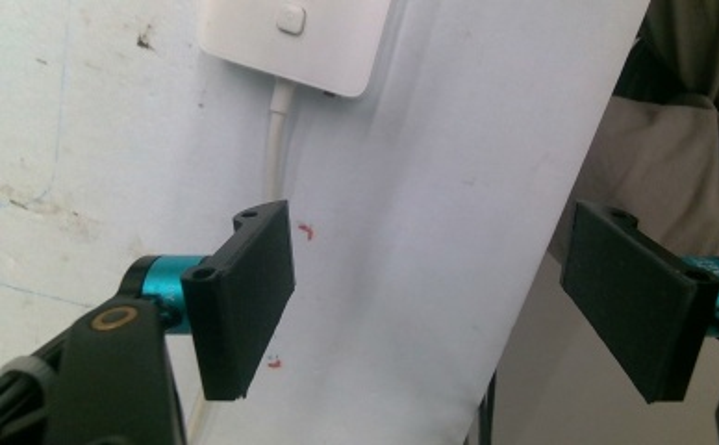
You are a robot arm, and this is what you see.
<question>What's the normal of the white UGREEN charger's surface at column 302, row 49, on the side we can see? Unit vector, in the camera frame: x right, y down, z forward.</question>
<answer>[-0.06, 0.23, -0.97]</answer>
